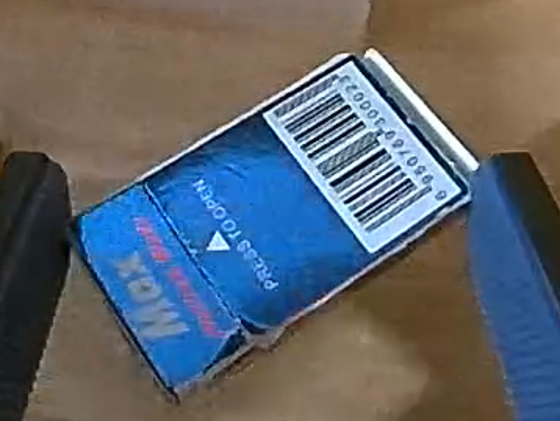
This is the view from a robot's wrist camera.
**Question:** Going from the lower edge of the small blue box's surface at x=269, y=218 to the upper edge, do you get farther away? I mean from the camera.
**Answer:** yes

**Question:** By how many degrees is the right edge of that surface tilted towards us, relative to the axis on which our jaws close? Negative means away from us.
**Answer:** 2

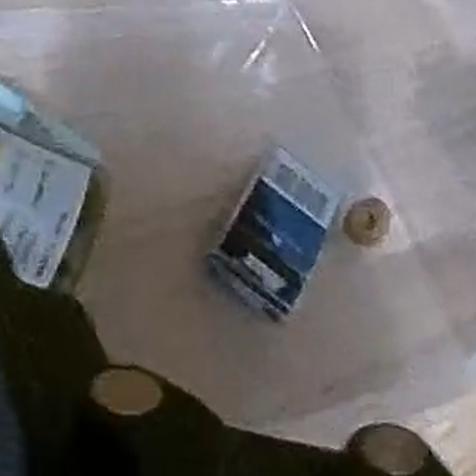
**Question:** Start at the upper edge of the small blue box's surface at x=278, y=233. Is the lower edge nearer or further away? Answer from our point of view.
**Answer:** nearer

